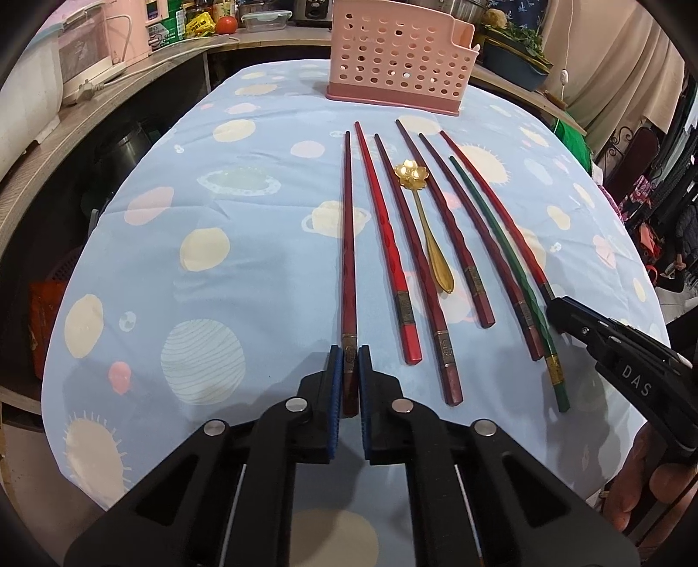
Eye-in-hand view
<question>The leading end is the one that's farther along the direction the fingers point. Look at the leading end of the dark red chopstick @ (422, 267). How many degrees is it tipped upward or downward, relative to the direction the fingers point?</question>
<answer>45 deg up.</answer>
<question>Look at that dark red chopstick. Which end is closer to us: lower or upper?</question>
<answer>Lower.</answer>
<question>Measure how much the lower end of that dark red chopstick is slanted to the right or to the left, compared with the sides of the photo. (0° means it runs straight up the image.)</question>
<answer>17 deg right.</answer>
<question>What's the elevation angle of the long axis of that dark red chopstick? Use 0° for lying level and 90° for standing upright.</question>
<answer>0 deg.</answer>
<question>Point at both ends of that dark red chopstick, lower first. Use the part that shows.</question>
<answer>(456, 405) and (375, 134)</answer>
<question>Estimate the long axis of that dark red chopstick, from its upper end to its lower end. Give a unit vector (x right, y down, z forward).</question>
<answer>x=0.11, y=0.86, z=-0.49</answer>
